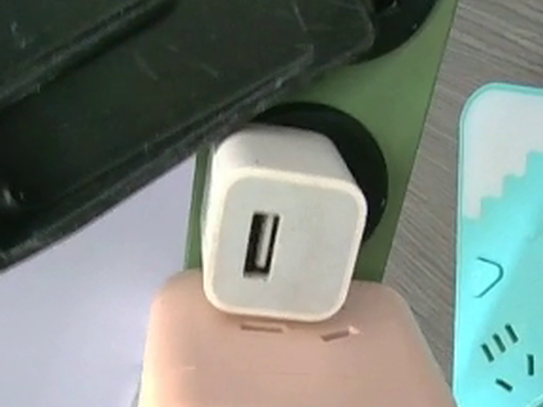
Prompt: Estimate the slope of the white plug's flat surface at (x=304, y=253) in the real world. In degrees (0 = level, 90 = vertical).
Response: 72 deg

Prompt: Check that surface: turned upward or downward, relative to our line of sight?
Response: Down

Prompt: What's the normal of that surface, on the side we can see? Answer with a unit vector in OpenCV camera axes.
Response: [0.06, 0.33, -0.94]

